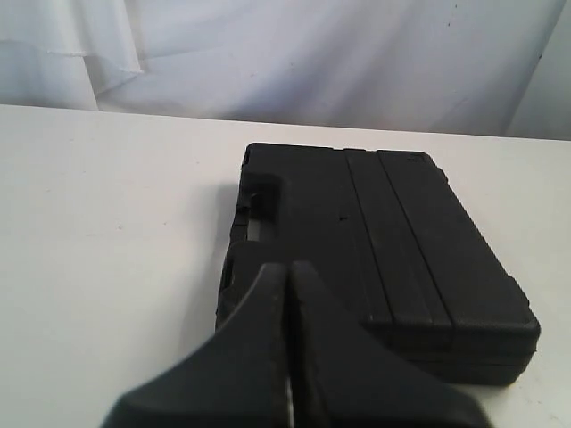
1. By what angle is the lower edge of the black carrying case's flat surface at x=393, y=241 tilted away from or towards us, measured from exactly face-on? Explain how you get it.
Normal (right, down, forward): x=0.07, y=-0.83, z=-0.55
Result: 54° towards
